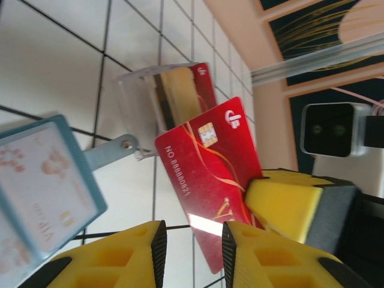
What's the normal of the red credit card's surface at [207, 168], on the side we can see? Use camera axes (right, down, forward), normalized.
[0.43, 0.10, -0.90]

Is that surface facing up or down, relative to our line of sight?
Down.

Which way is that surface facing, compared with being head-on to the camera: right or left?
Right.

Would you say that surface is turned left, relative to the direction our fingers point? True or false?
False.

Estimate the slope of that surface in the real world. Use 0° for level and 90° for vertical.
36 deg.

